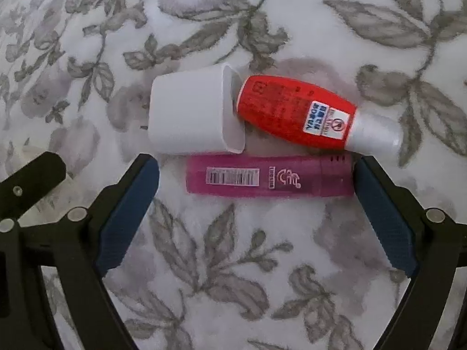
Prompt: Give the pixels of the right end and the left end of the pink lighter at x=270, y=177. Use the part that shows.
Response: x=353, y=176 and x=186, y=172

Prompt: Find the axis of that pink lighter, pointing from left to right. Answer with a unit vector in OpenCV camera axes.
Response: (0.94, 0.05, -0.34)

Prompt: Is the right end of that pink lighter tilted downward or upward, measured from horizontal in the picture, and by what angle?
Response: 1° downward

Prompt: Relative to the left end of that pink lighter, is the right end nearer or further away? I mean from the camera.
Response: nearer

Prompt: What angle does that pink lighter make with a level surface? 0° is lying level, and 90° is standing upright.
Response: 1°

